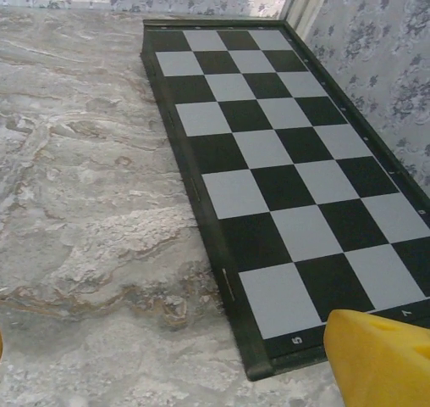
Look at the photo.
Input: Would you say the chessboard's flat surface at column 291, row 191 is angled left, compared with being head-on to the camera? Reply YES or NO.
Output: NO
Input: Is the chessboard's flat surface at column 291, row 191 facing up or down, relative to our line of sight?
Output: up
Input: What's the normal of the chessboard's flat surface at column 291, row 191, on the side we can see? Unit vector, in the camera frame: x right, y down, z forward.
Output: [0.25, -0.56, -0.79]
